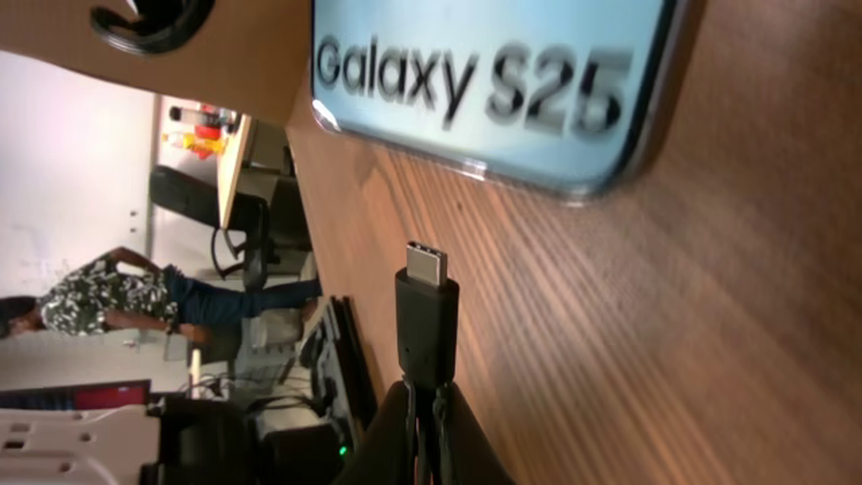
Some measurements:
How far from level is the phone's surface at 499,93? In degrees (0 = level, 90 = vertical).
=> 18°
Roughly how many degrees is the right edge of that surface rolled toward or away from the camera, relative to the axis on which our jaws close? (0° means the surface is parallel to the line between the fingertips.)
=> toward by 46°
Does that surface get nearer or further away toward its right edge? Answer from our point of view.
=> nearer
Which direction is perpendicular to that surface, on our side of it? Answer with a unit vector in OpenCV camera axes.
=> (-0.72, 0.18, -0.67)
